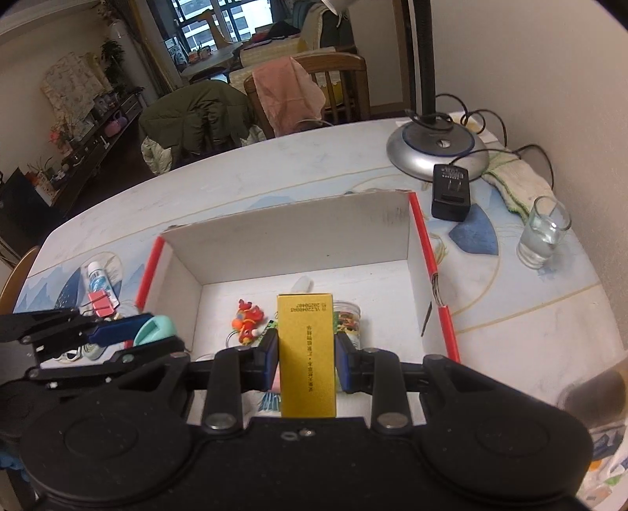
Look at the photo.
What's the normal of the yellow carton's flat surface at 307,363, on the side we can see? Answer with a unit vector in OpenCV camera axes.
x=0.03, y=-0.29, z=-0.96

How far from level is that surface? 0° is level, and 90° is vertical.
24°

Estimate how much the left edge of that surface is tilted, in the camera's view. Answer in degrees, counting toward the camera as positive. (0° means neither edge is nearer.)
0

